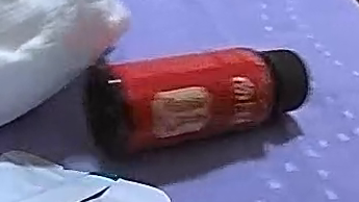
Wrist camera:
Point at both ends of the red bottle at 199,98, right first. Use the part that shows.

309,77 and 88,121

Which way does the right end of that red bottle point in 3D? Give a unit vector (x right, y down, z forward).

(0.84, -0.18, 0.51)

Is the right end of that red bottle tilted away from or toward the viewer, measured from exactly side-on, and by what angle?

34° away from the viewer

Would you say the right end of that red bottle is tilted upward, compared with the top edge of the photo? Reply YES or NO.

YES

